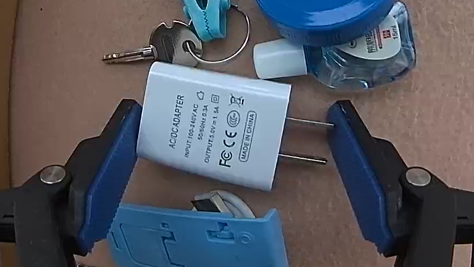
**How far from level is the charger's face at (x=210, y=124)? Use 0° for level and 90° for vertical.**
0°.

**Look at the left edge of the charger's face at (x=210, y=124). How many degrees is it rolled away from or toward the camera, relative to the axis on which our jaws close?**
10° away.

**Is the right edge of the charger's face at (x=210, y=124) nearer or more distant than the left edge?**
Nearer.

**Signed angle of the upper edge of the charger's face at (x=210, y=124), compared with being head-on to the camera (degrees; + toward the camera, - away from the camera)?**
8

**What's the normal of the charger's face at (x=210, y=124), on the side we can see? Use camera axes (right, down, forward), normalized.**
x=-0.16, y=0.16, z=-0.98

